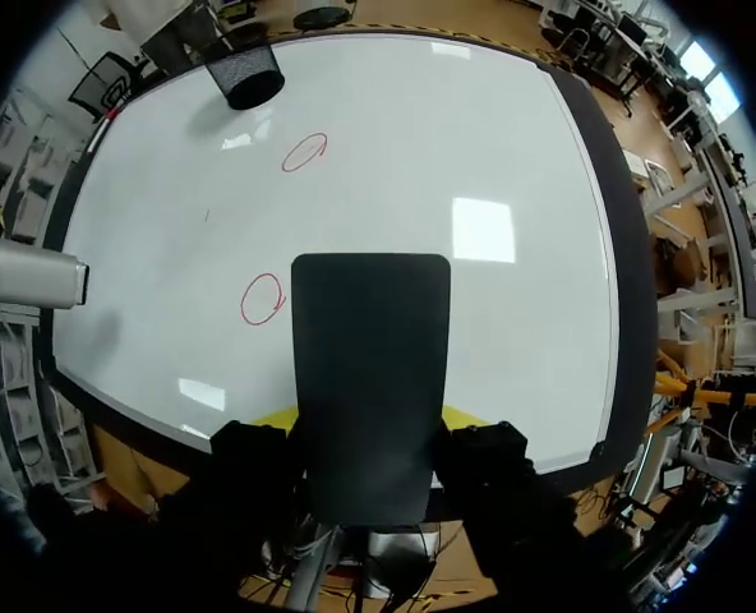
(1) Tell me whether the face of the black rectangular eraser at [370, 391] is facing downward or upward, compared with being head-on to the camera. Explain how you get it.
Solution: Normal (right, down, forward): (0.04, 0.08, -1.00)
Result: Down
